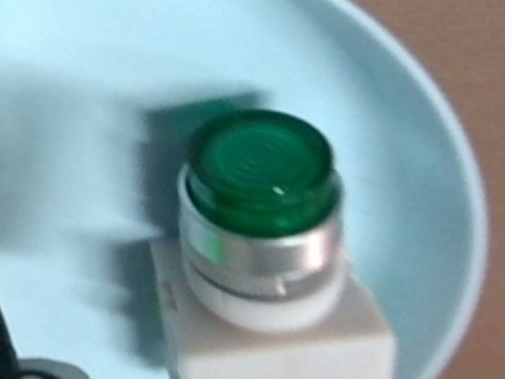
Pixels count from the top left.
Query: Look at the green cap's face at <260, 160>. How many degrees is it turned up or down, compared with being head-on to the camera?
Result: 28 deg up
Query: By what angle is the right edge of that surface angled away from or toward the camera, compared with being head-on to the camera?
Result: 1 deg away
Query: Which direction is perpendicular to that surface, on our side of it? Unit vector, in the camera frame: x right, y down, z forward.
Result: (0.02, -0.44, -0.90)
